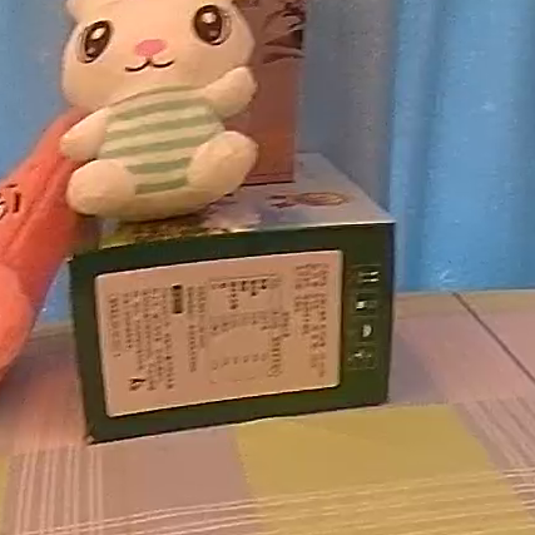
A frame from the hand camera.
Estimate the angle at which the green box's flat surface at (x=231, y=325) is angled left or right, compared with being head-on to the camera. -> 6° right.
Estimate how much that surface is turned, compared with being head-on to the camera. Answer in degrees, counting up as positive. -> -17
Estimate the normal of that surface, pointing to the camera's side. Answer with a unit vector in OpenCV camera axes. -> (0.13, 0.24, -0.96)
